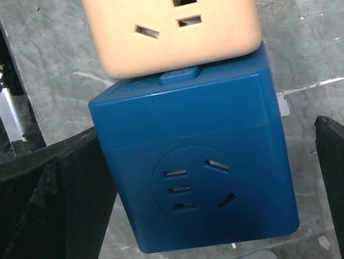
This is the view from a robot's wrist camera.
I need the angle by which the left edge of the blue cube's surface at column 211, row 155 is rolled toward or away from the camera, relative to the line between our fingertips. 4° away from the camera
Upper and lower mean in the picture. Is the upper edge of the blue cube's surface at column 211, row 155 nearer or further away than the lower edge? nearer
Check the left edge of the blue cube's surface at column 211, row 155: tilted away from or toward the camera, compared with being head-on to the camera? away from the camera
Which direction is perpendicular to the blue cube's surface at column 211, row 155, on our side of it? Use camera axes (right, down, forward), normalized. x=-0.25, y=0.41, z=-0.88
